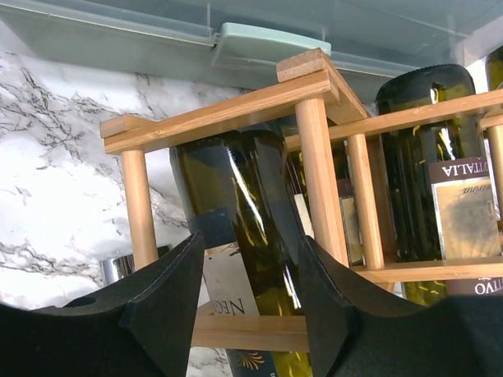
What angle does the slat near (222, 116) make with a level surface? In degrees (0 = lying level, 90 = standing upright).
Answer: 44°.
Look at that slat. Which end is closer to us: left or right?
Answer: Right.
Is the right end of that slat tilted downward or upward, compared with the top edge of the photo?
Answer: Up.
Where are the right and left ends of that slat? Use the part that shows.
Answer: (336, 82) and (106, 152)
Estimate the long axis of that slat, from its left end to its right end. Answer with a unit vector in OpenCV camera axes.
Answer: [0.88, -0.17, -0.44]
